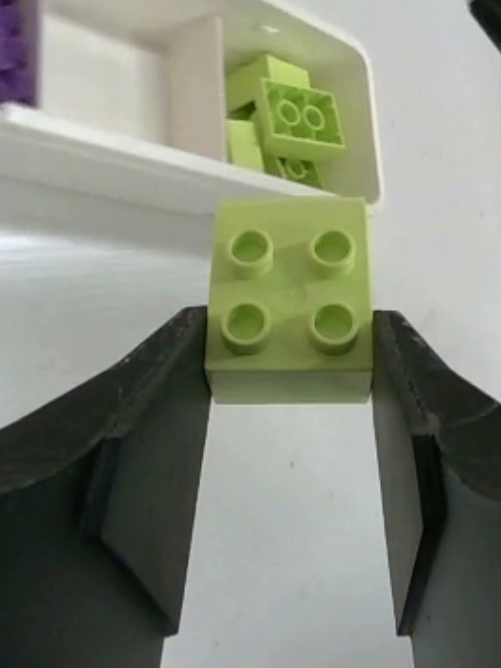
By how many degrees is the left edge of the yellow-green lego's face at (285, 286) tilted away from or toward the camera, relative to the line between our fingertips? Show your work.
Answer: Normal (right, down, forward): [-0.02, -0.36, -0.93]
Line between the fingertips: [0.99, 0.00, -0.11]
Result: Toward by 5 degrees
